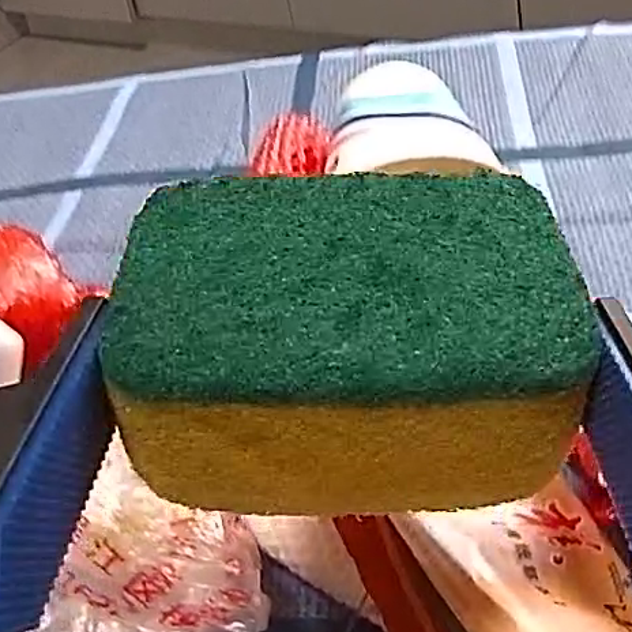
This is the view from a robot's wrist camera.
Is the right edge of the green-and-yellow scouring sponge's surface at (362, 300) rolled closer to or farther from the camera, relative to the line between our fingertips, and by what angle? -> 0 degrees
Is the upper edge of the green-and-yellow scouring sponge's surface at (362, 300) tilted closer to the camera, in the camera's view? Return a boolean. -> false
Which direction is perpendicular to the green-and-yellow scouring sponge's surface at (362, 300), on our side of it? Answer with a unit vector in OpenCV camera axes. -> x=-0.01, y=-0.74, z=-0.68
